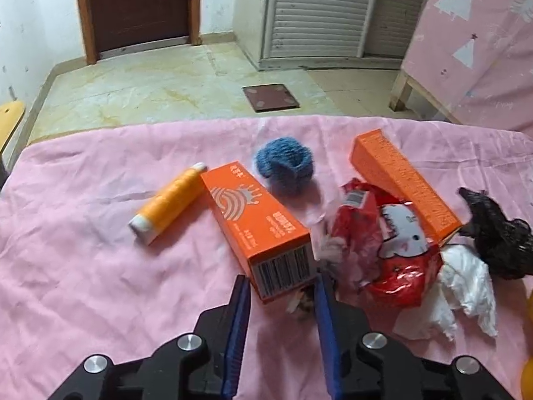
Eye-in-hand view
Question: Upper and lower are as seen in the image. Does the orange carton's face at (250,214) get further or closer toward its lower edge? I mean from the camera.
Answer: Closer.

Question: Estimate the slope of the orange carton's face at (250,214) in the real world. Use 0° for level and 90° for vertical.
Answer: 24°.

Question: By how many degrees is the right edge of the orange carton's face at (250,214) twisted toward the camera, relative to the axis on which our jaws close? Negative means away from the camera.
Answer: 9

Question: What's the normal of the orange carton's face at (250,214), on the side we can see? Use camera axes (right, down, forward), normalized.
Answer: (-0.16, -0.85, -0.50)

